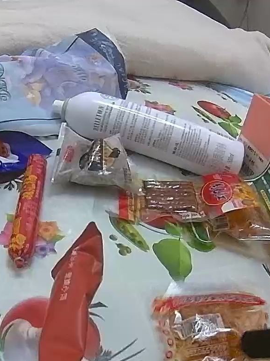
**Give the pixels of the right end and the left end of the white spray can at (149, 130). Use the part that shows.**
(240, 166) and (54, 104)

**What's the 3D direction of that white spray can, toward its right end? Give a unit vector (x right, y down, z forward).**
x=0.95, y=0.31, z=-0.01

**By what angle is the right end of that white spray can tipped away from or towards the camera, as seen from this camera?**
Towards the camera by 1°

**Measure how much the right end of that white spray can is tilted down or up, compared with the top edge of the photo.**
Down by 18°

